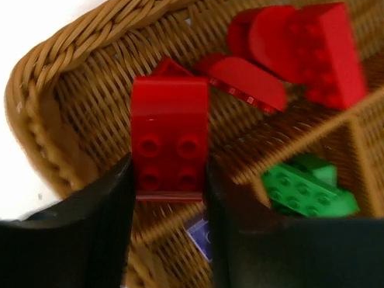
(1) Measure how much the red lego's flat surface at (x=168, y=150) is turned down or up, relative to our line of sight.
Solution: 25 degrees down
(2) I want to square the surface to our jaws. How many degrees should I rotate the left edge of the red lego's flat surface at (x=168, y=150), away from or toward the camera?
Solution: 0 degrees
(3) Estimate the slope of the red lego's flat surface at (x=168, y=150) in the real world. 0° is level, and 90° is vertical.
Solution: 14 degrees
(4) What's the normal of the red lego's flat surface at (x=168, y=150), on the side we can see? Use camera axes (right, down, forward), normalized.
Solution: (0.02, 0.40, -0.92)
